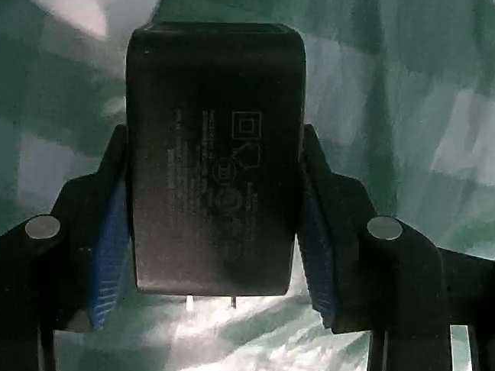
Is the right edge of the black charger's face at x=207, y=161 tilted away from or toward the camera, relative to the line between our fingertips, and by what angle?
3 degrees toward
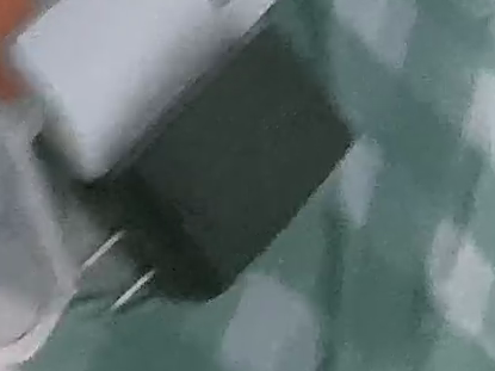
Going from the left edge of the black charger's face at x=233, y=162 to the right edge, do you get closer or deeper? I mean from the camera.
Deeper
